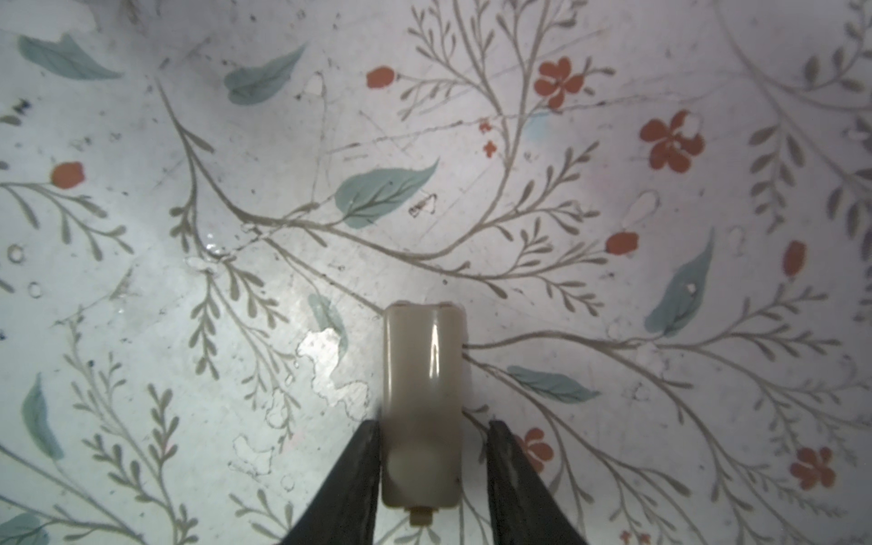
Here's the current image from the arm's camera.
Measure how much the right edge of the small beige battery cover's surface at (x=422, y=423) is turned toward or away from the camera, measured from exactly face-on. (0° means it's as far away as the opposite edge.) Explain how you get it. Normal (right, down, forward): [-0.01, 0.05, -1.00]
Result: 3° toward the camera
